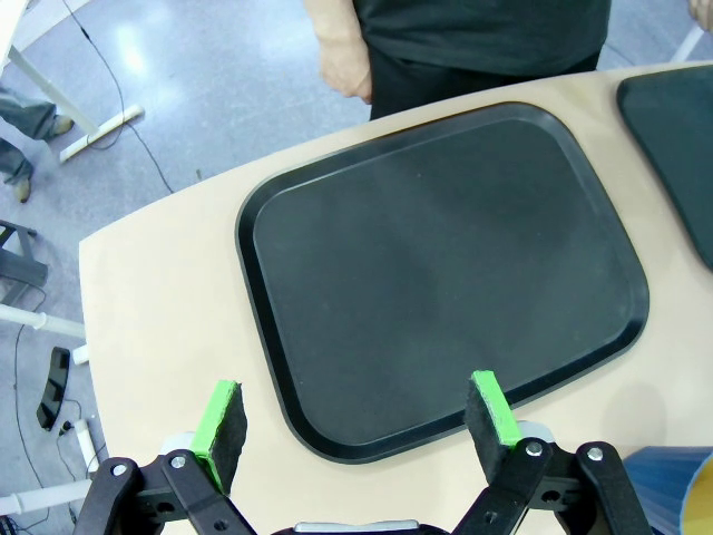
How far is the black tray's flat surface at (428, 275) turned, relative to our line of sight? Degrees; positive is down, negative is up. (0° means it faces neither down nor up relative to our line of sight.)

-15

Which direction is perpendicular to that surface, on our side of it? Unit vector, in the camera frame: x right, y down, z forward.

x=-0.08, y=-0.28, z=-0.96

